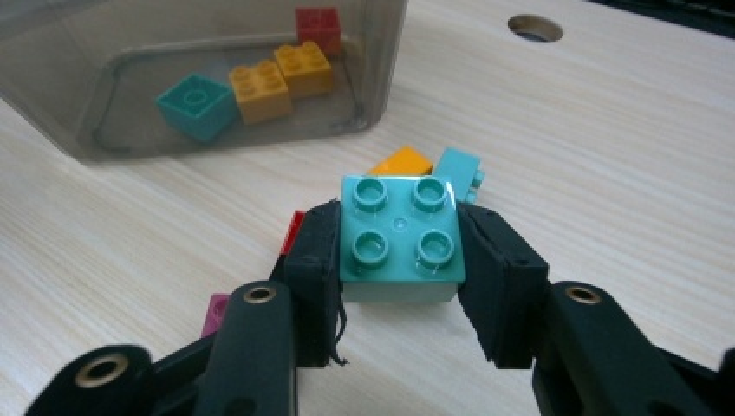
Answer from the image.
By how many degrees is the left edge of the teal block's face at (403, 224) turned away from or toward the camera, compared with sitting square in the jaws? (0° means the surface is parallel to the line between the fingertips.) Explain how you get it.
Normal (right, down, forward): (-0.02, -0.57, -0.82)
Line between the fingertips: (1.00, 0.01, 0.01)
Result: away by 2°

